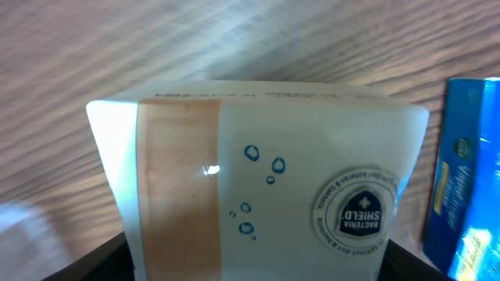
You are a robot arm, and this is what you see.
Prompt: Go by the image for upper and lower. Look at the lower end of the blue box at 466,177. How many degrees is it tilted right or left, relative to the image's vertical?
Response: 7 degrees left

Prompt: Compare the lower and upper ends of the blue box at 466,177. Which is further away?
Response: the lower end

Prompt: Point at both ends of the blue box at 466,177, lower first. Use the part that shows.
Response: 454,278 and 479,77

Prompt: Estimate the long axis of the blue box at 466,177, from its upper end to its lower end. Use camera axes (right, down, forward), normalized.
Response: (0.07, 0.97, 0.21)

